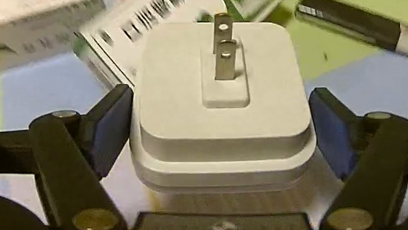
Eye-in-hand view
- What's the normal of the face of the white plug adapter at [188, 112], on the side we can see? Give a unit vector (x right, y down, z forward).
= x=0.00, y=-0.62, z=-0.78
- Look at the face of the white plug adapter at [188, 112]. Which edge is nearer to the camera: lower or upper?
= lower
